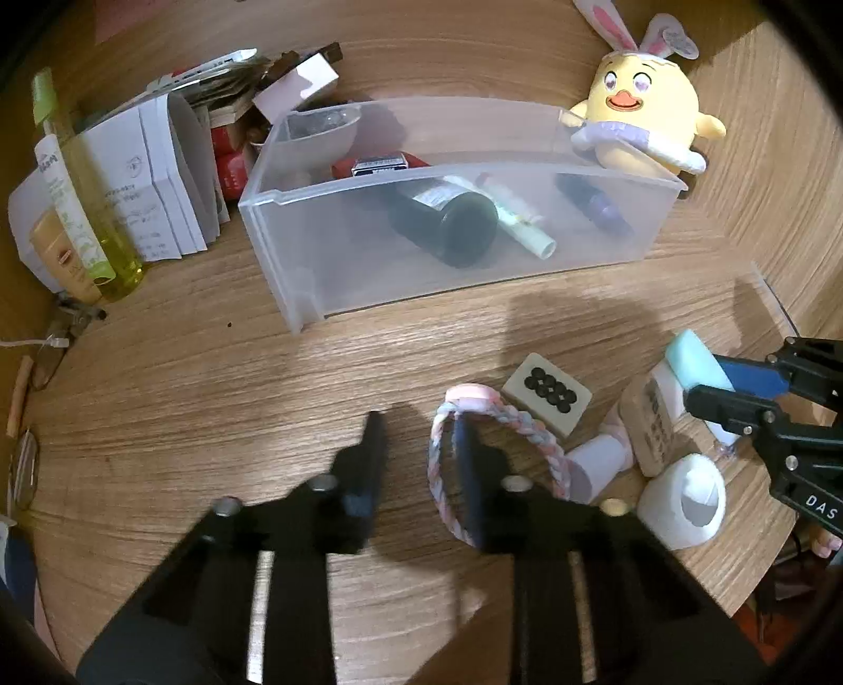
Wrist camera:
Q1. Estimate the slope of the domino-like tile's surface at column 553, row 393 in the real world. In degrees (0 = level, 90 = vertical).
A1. 1°

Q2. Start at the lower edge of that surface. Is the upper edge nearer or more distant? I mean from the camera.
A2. More distant

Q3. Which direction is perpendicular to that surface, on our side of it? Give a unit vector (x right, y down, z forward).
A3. x=0.00, y=-0.60, z=-0.80

